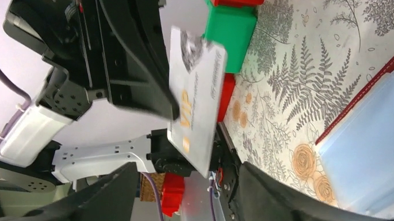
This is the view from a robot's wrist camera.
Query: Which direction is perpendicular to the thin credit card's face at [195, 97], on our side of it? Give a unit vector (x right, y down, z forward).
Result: (-0.80, 0.20, -0.57)
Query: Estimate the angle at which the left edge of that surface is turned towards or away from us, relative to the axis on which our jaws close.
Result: Away from us by 54 deg
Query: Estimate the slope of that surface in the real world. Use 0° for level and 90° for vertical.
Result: 27 deg
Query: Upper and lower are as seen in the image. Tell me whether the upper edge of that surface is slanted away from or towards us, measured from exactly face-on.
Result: Towards us
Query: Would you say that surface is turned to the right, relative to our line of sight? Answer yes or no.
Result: No
